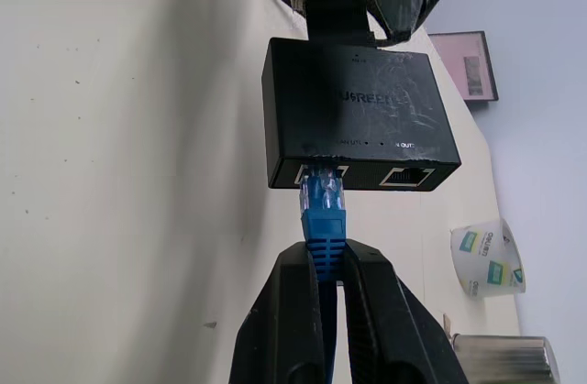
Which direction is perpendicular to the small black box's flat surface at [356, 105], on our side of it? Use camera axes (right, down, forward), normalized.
(0.21, -0.46, -0.86)
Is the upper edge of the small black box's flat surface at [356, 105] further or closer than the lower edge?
Further.
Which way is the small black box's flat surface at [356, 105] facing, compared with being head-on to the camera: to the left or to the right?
To the right.
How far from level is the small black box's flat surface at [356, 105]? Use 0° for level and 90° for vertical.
37 degrees.
